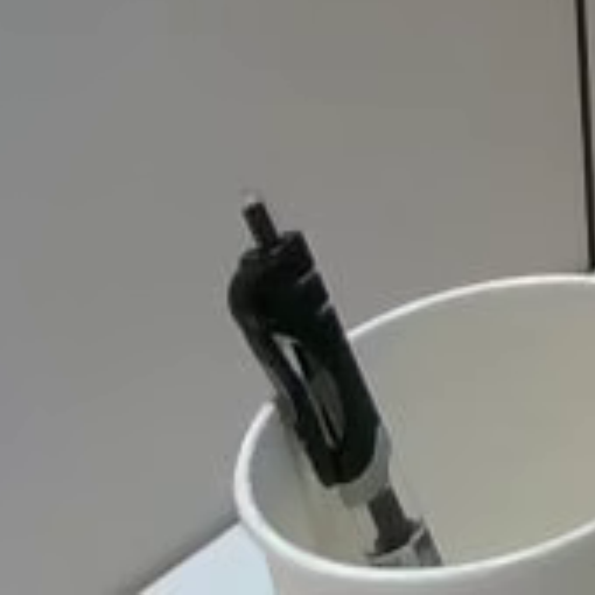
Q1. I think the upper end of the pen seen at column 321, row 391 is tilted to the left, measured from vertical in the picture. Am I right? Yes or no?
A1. Yes.

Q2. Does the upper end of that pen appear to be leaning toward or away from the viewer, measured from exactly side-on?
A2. Toward.

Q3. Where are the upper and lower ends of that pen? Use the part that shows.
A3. column 235, row 205 and column 411, row 584

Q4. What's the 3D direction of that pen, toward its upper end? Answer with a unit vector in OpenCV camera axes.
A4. [-0.43, -0.85, -0.31]

